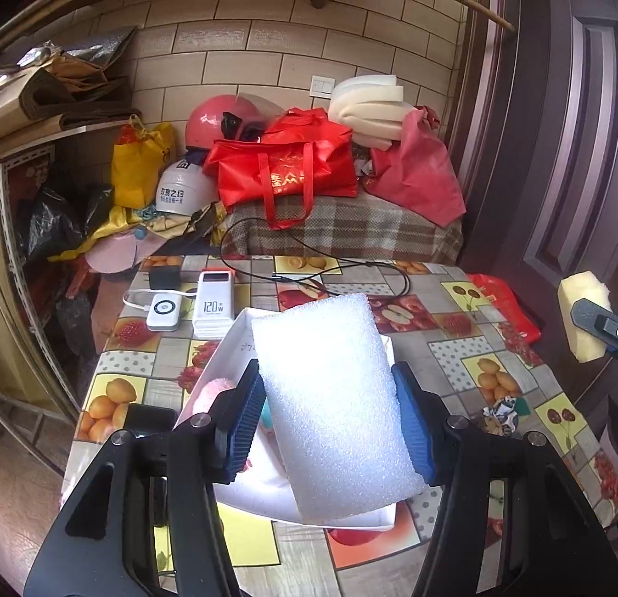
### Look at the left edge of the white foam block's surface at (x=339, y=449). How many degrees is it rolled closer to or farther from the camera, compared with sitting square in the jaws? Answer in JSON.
{"direction": "none", "degrees": 0}

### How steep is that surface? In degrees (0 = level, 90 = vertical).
39°

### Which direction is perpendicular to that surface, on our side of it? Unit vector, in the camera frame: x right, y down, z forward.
x=-0.05, y=-0.28, z=-0.96

